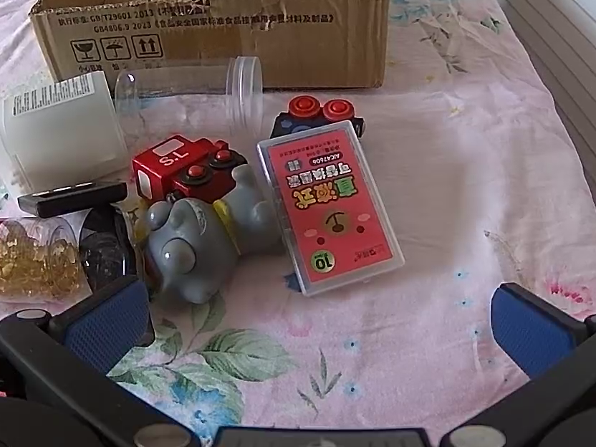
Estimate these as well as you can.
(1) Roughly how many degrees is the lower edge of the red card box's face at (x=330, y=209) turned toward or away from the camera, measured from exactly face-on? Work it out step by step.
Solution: Normal (right, down, forward): x=0.04, y=-0.30, z=-0.95
Result: 19 deg toward
